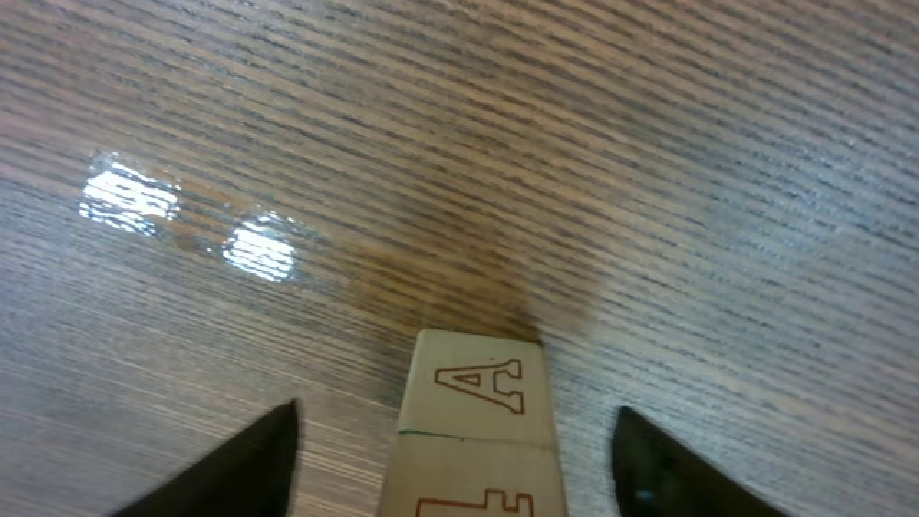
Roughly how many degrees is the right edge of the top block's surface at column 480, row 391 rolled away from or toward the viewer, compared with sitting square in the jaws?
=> Away from the viewer by 6°.
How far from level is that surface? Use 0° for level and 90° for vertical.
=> 90°.
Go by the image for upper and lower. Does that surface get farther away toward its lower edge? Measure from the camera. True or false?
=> False.
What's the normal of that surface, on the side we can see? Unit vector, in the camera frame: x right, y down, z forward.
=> x=0.11, y=-0.87, z=-0.48
